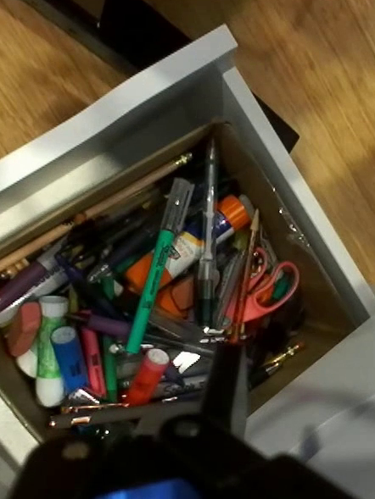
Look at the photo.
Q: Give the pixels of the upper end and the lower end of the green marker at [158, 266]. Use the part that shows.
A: [185, 180] and [130, 353]
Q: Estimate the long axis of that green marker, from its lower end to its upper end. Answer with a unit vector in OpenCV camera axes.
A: (0.29, -0.93, 0.24)
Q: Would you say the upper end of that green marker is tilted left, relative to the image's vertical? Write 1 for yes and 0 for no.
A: 0
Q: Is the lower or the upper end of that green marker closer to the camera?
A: Lower.
